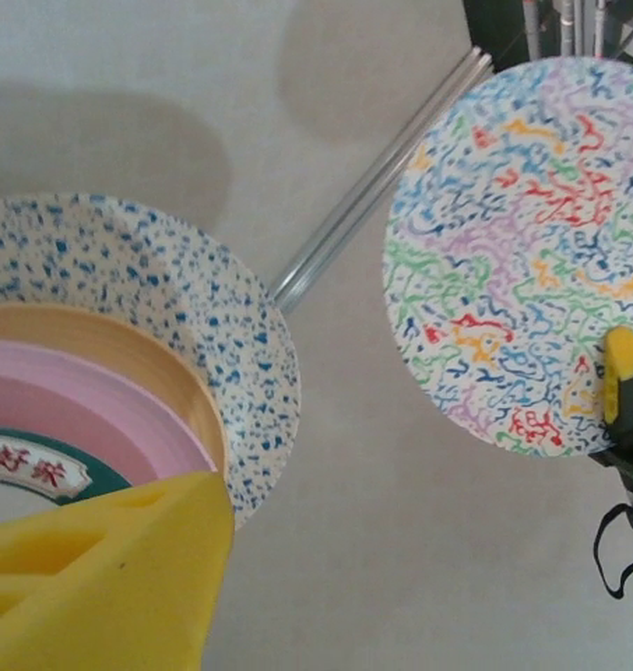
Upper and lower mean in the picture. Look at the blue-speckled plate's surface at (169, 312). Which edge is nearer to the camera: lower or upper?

the upper edge

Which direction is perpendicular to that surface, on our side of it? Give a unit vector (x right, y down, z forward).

x=0.12, y=0.18, z=-0.98

